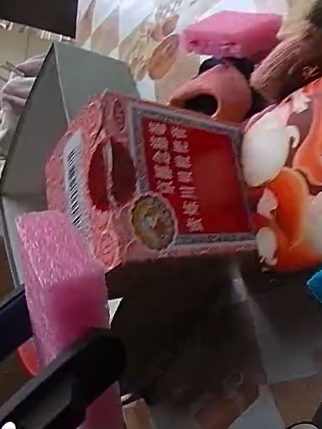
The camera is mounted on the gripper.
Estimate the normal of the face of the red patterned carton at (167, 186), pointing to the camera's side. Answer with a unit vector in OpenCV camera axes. x=0.55, y=-0.35, z=-0.75
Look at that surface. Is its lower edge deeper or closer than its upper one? Closer.
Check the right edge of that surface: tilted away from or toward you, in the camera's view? Away.
